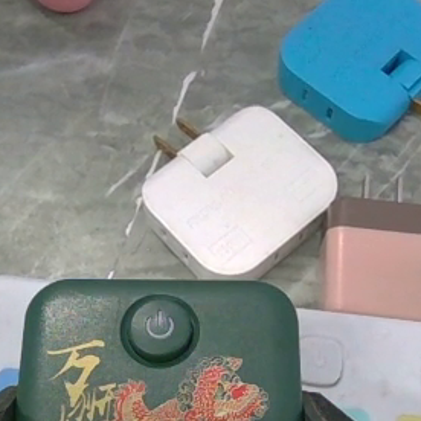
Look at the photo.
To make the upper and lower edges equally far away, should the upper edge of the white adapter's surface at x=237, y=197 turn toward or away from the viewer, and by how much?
turn it 31° toward the viewer

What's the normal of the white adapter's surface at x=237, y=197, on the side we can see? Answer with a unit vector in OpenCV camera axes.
(-0.01, -0.50, -0.87)

